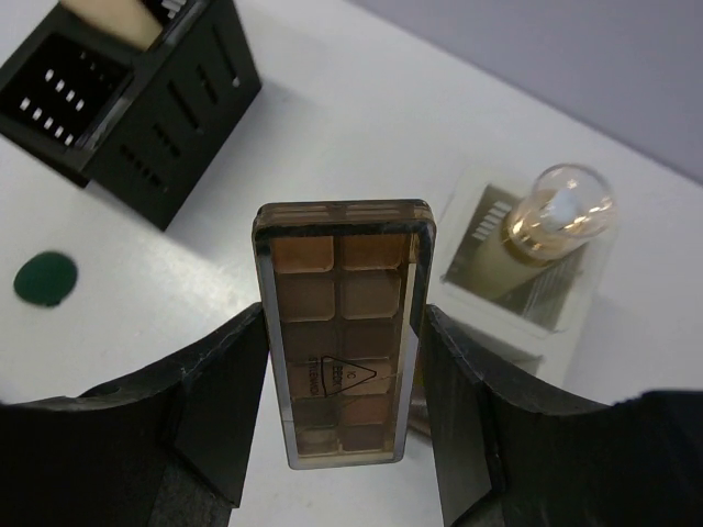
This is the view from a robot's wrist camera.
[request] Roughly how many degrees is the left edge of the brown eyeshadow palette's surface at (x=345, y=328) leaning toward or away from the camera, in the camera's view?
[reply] 1° away
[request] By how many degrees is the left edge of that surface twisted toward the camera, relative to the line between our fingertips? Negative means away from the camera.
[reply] 1
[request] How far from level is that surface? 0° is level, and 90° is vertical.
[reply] 52°
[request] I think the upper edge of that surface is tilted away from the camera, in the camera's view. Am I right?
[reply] no
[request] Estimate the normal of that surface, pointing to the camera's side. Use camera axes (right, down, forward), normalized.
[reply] (-0.01, 0.59, -0.81)
